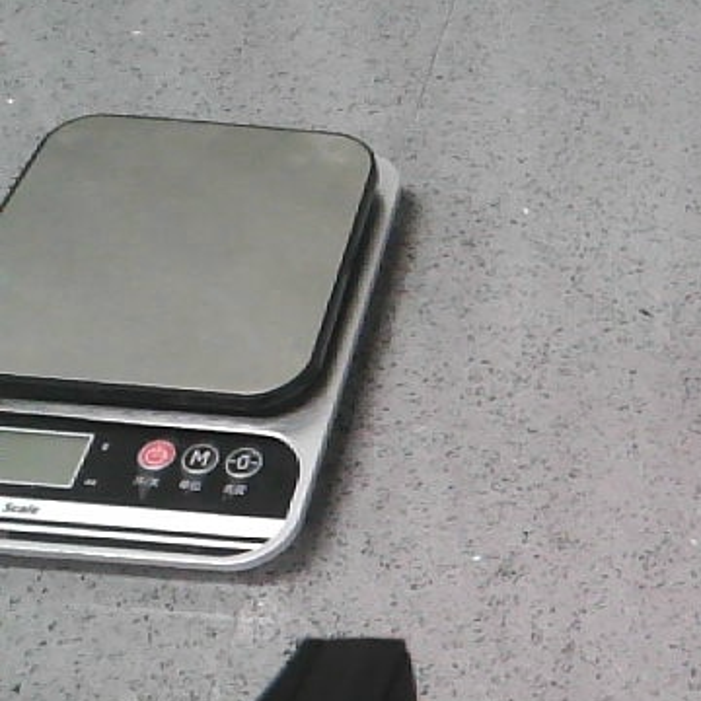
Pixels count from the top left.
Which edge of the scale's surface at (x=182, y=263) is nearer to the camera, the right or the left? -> The right edge
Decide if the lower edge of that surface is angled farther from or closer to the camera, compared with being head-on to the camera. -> Closer to the camera
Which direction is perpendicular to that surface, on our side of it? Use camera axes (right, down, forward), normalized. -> (-0.16, -0.64, -0.75)
